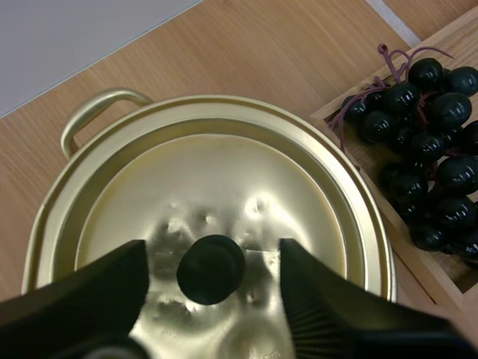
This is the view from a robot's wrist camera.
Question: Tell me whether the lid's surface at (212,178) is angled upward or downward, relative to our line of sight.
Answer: Up

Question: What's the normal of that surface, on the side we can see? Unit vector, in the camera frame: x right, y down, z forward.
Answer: x=0.03, y=-0.21, z=-0.98

